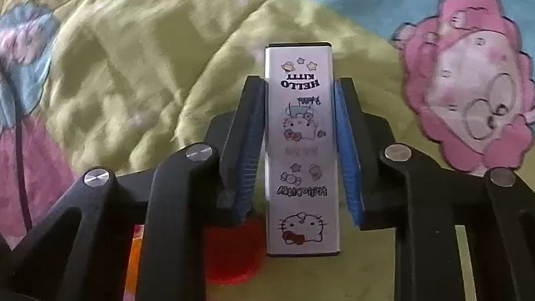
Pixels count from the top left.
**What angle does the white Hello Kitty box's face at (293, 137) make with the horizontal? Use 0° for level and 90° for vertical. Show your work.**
Normal (right, down, forward): x=-0.18, y=0.02, z=-0.98
Up: x=-0.13, y=-0.05, z=-0.99
Result: 5 degrees

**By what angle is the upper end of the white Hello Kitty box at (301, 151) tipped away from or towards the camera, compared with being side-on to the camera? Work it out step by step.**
Ends: upper (298, 42); lower (305, 257)
Axis, lower to upper (right, down, forward): x=-0.01, y=-1.00, z=-0.02
Result: 2 degrees towards

